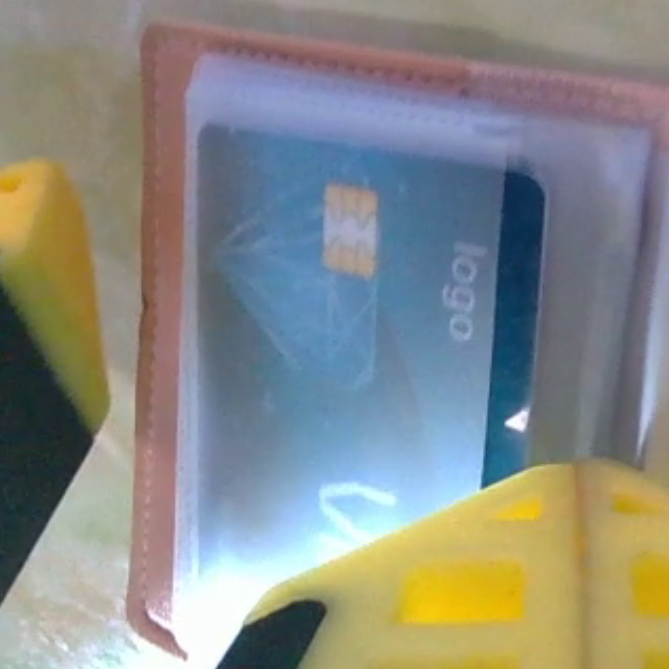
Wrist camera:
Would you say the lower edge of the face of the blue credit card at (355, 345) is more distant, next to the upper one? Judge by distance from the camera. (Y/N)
Y
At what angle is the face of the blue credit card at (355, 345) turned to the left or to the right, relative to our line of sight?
left by 40 deg
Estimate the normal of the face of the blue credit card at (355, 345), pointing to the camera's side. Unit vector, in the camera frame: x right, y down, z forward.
x=-0.64, y=0.26, z=-0.72
